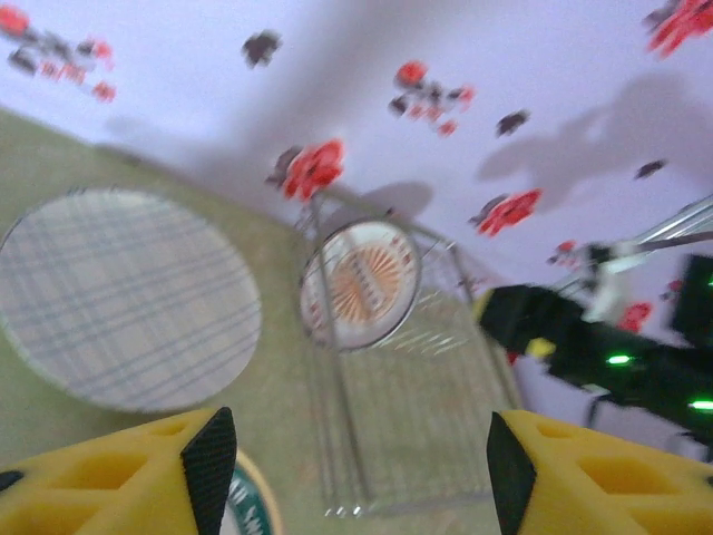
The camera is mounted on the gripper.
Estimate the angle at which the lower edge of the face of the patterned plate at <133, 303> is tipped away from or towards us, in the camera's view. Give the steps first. Normal (right, down, forward): [0.63, -0.53, -0.57]
Result: 30 deg towards
